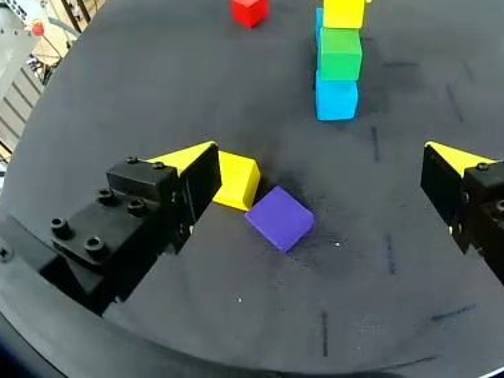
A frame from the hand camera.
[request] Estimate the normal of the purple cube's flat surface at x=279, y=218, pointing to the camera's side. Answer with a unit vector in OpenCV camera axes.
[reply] x=-0.18, y=-0.29, z=-0.94
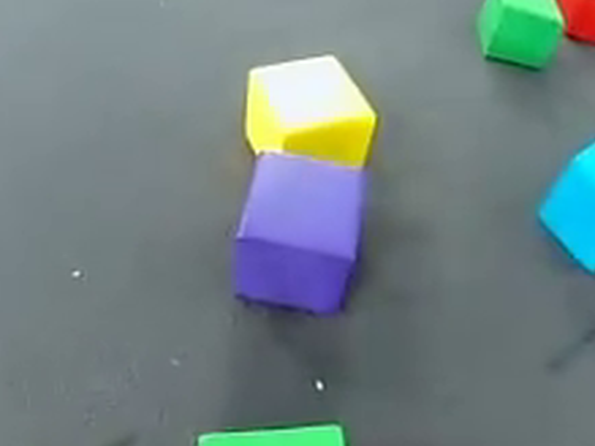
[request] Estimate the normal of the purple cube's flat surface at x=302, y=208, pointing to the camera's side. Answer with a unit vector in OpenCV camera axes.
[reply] x=0.11, y=-0.59, z=-0.80
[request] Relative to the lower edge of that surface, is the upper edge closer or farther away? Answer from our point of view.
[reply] Farther away.
